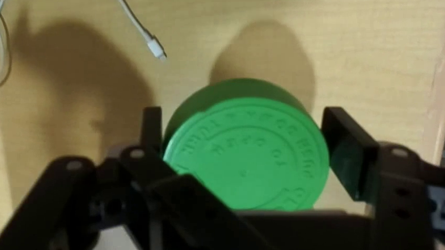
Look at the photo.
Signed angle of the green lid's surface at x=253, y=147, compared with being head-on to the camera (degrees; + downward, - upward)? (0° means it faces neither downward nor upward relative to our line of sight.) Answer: 28
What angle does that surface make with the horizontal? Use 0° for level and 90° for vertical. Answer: 5°
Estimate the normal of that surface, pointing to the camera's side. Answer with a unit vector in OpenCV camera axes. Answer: x=0.03, y=0.41, z=-0.91
